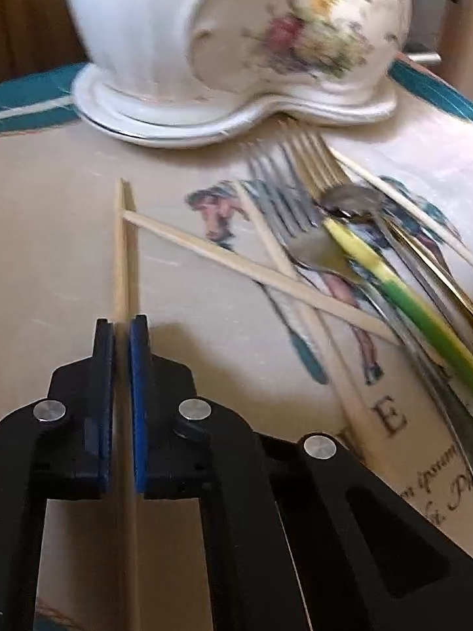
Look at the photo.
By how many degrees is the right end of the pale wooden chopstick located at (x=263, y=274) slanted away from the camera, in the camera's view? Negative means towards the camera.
-5

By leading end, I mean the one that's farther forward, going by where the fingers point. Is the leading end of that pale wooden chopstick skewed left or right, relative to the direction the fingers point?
left

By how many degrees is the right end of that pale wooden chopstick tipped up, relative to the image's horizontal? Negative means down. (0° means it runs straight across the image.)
-24

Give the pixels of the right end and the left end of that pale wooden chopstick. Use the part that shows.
(x=400, y=337) and (x=123, y=212)

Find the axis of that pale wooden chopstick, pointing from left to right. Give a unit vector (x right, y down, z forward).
[0.90, 0.43, -0.09]

